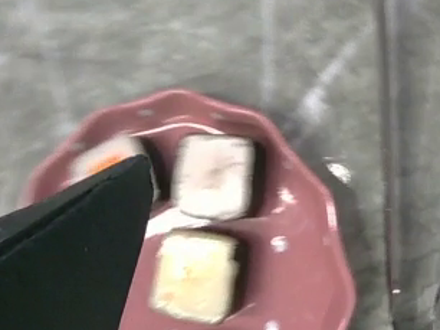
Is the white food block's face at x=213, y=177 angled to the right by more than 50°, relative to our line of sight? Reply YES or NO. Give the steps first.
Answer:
Normal (right, down, forward): [-0.43, -0.05, -0.90]
Result: NO
